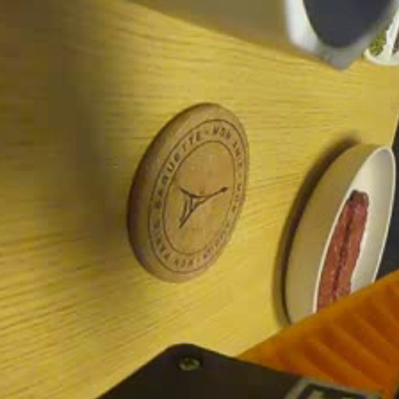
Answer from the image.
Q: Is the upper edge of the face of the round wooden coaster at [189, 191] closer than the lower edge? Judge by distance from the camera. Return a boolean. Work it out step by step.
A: Normal (right, down, forward): [0.84, 0.23, -0.49]
Result: True
